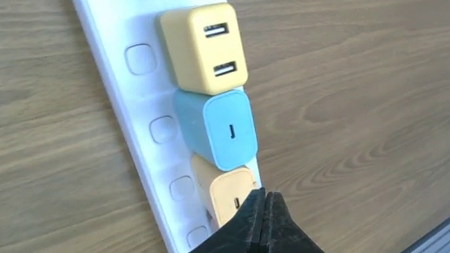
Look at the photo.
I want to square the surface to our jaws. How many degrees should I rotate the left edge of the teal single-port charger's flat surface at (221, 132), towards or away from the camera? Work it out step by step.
Normal (right, down, forward): x=0.47, y=0.20, z=-0.86
Line between the fingertips: x=0.99, y=-0.02, z=-0.16
Result: turn it 37 degrees away from the camera

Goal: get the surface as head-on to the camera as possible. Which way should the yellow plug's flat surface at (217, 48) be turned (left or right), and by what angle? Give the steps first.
Normal (right, down, forward): x=0.47, y=0.19, z=-0.86
Result: turn it 27 degrees left

